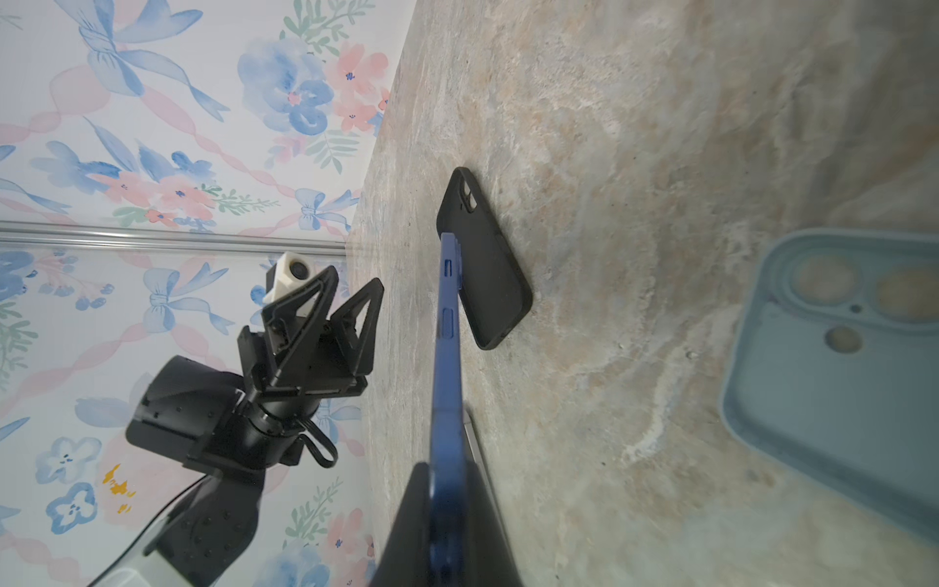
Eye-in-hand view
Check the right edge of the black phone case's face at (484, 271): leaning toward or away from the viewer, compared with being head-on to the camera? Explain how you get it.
Normal (right, down, forward): x=-0.86, y=0.01, z=-0.51
Result: Toward the viewer.
